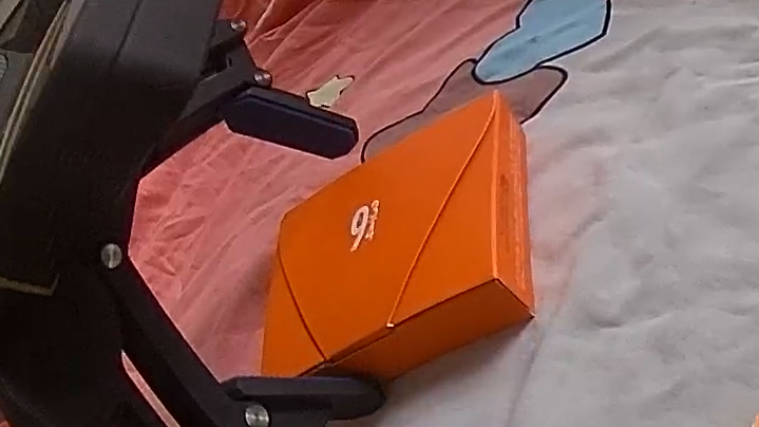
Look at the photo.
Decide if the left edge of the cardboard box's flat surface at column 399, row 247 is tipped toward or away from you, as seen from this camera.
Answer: away
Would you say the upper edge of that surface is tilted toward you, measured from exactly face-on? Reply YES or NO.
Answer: NO
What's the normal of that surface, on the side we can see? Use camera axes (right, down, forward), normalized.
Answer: x=-0.63, y=-0.54, z=-0.56
